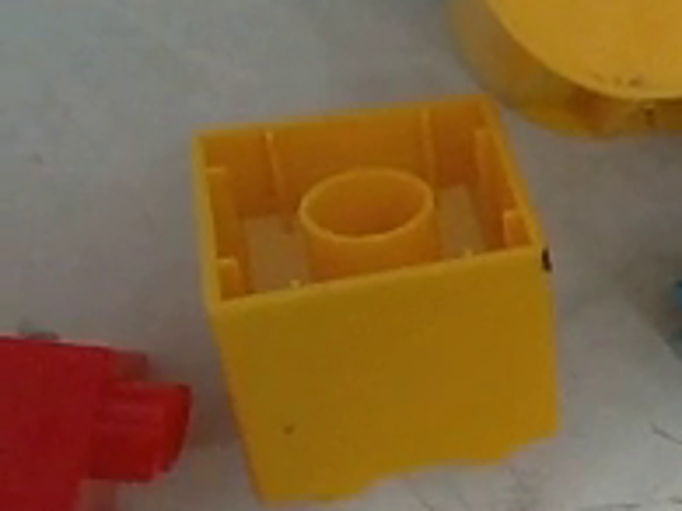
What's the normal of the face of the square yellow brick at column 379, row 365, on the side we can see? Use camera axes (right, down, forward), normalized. x=0.11, y=0.59, z=-0.80
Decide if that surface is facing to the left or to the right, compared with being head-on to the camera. Right
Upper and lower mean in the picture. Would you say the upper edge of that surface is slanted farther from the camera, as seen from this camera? Nope
